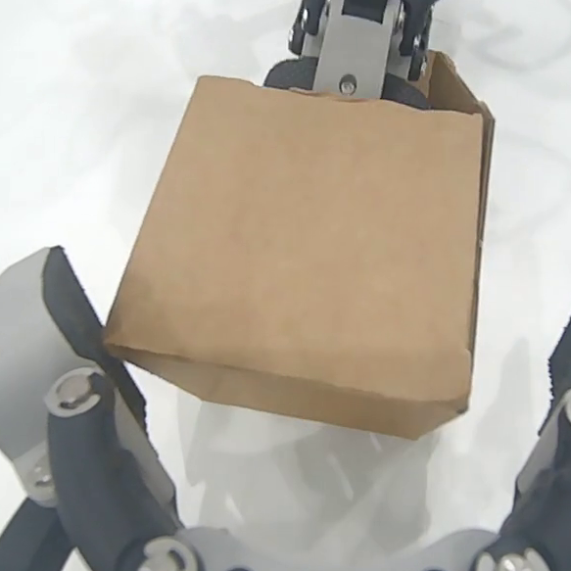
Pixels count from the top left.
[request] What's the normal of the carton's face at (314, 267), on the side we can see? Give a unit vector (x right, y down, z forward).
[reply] (-0.10, -0.36, -0.93)
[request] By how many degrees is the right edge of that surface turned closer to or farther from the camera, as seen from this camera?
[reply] Closer by 3°.
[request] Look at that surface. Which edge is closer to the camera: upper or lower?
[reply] Lower.
